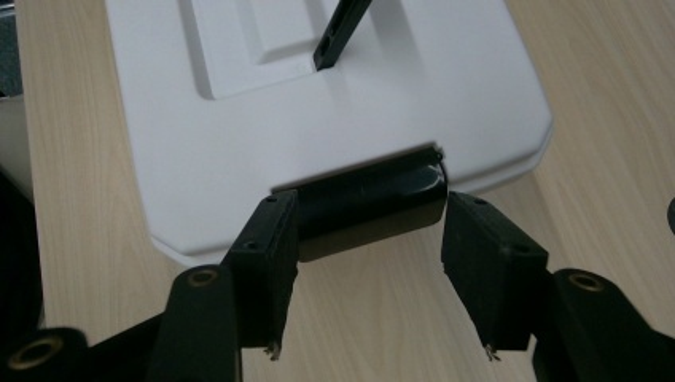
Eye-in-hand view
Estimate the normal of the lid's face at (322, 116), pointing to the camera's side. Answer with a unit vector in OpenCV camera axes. x=-0.02, y=-0.21, z=-0.98
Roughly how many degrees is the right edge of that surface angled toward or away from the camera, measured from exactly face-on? Toward the camera by 4 degrees
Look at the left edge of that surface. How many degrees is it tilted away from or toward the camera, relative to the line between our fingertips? Away from the camera by 2 degrees
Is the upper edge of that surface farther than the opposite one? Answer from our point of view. Yep
